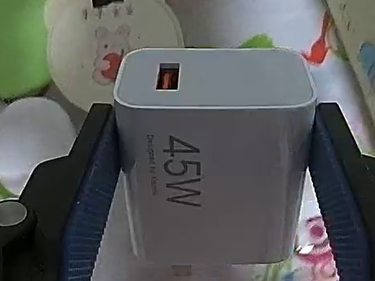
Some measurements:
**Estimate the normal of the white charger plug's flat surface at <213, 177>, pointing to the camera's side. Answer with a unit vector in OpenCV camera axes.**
x=-0.06, y=0.59, z=-0.81

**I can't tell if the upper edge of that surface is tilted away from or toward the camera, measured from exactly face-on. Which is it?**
toward the camera

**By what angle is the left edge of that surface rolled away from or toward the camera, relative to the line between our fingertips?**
1 degree away from the camera

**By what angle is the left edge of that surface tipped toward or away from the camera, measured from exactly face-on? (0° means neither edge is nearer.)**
1 degree away from the camera

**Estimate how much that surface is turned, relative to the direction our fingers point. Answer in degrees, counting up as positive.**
-4

